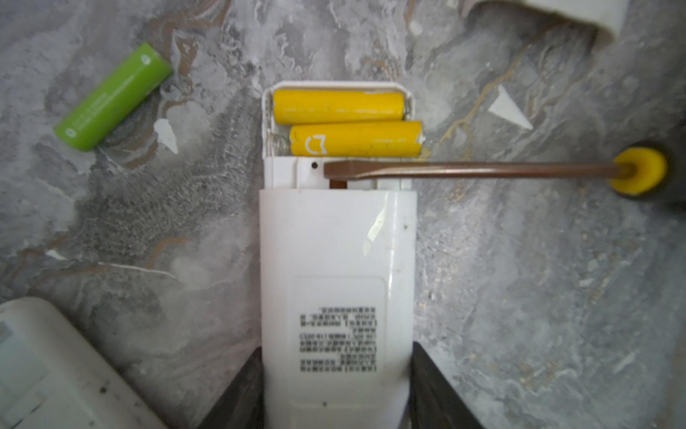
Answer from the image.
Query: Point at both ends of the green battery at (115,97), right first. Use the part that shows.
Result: (159,54) and (67,144)
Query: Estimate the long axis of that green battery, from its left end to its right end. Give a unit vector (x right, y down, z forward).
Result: [0.77, -0.64, 0.00]
